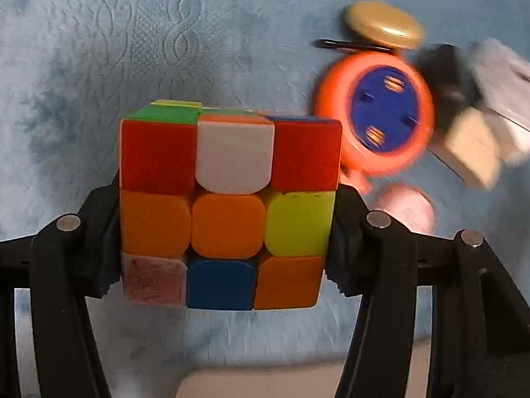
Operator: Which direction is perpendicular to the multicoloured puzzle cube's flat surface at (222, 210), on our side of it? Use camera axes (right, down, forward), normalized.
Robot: (0.20, 0.32, -0.92)
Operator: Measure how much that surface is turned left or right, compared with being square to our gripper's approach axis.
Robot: 4° right
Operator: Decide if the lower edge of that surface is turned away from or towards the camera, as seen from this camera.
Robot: Away
